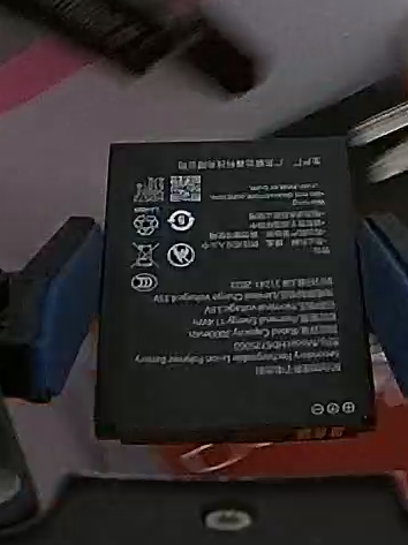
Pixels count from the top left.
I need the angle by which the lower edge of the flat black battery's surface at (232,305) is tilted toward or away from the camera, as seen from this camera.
toward by 27°

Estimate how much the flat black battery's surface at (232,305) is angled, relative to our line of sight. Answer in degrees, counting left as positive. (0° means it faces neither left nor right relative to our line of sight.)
2

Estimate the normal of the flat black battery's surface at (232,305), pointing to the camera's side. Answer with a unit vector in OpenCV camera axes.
[-0.05, -0.49, -0.87]

